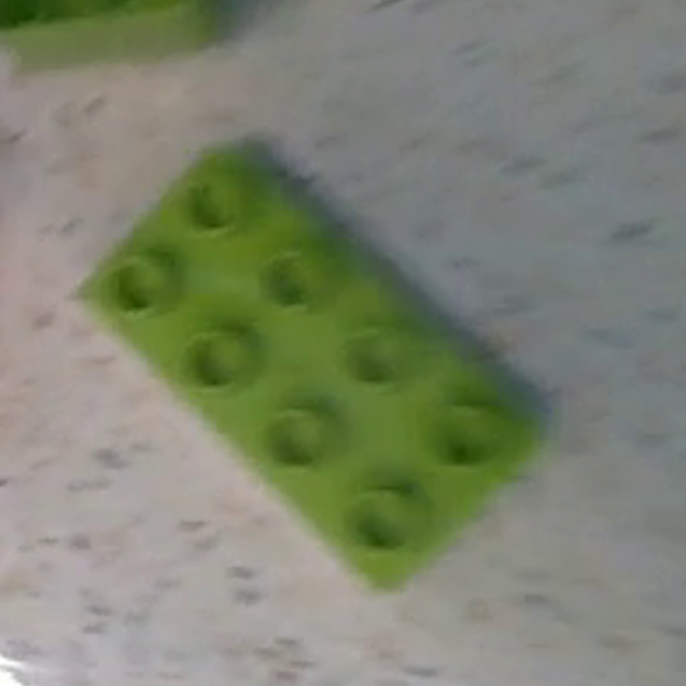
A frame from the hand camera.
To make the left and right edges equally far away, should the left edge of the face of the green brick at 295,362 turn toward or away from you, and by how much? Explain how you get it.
Normal (right, down, forward): (-0.06, -0.10, -0.99)
Result: turn it 6 degrees toward me
